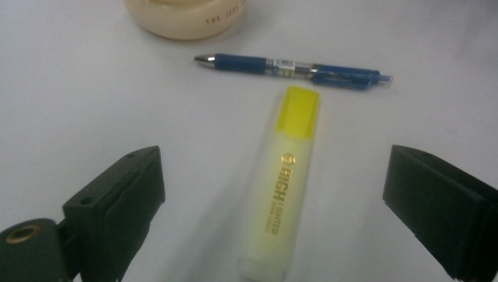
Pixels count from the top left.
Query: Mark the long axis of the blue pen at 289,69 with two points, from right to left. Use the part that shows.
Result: 391,83 and 194,58
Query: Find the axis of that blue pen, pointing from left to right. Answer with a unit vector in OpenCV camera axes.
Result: (0.99, 0.13, 0.00)
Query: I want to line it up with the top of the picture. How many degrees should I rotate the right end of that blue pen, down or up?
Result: turn it 7° up
